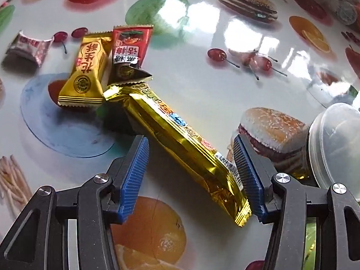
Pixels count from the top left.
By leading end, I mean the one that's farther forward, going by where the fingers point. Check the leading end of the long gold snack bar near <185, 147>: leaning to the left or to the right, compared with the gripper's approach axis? left
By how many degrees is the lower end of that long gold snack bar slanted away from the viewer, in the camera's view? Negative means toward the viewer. -12
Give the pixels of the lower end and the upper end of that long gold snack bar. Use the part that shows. <254, 213> and <120, 76>
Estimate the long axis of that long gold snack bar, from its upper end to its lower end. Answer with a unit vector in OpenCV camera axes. x=0.67, y=0.70, z=-0.23
